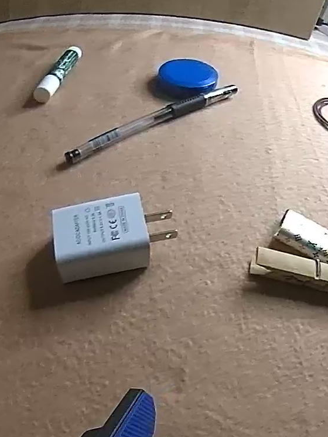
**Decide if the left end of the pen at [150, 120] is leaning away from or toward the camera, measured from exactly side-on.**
toward the camera

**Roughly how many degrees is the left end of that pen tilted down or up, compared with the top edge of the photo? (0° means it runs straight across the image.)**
down by 22 deg

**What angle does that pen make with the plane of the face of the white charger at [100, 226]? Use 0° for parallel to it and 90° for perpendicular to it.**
0 deg

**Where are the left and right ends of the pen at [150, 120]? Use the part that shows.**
[65, 160] and [237, 89]

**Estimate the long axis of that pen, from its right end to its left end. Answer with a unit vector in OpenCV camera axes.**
[-0.79, 0.47, -0.40]

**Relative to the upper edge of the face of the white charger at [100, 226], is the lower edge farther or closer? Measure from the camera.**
closer

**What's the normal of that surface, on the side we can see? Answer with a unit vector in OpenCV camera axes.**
[0.05, -0.59, -0.80]

